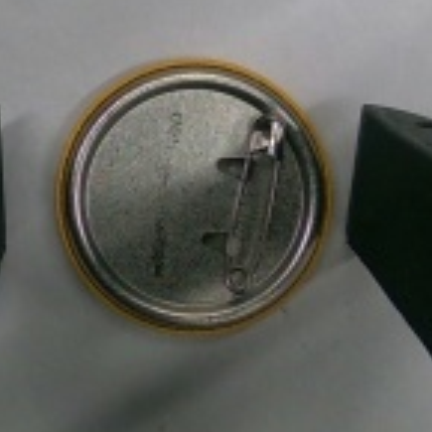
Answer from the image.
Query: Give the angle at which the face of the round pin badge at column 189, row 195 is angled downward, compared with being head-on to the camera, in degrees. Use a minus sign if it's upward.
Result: 5
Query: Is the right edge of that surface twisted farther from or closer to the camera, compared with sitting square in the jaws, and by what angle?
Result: 1 degree closer.
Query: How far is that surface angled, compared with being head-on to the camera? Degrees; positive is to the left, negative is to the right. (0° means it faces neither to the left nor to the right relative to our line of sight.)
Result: -4
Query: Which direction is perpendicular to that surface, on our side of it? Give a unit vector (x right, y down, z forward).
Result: [0.11, 0.11, -0.99]
